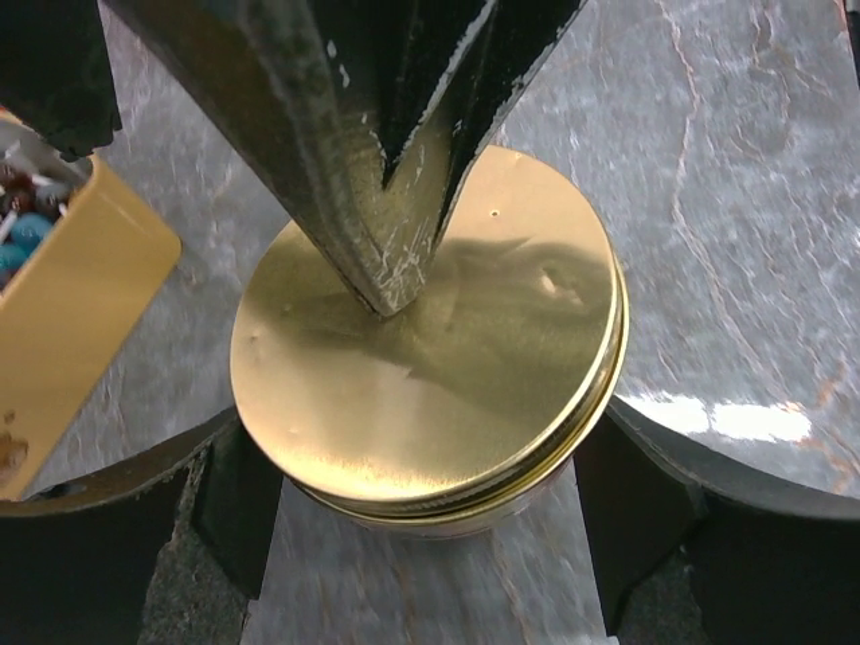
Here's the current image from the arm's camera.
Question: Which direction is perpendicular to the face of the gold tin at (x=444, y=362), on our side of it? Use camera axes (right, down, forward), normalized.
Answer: [-0.26, -0.47, -0.84]

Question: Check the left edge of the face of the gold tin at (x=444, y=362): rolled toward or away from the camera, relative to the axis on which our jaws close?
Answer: away

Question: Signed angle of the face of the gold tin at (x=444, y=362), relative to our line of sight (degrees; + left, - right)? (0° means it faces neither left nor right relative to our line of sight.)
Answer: 15

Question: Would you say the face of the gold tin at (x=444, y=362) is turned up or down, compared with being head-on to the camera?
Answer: up

